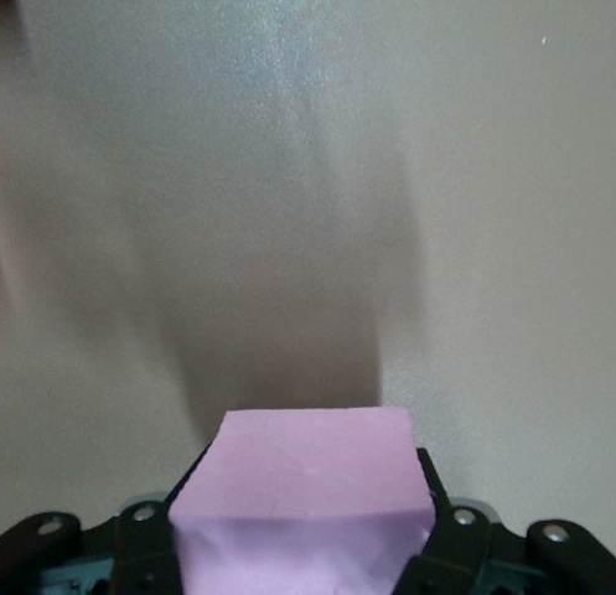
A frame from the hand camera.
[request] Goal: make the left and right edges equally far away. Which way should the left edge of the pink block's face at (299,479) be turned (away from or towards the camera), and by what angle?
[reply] turn it towards the camera by 5 degrees
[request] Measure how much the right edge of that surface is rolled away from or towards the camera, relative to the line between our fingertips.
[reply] away by 1 degree
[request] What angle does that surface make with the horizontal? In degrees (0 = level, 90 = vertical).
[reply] 84 degrees
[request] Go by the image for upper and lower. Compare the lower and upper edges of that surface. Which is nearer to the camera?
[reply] lower
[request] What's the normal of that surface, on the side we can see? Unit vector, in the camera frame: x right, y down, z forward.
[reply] (-0.03, -0.96, -0.28)
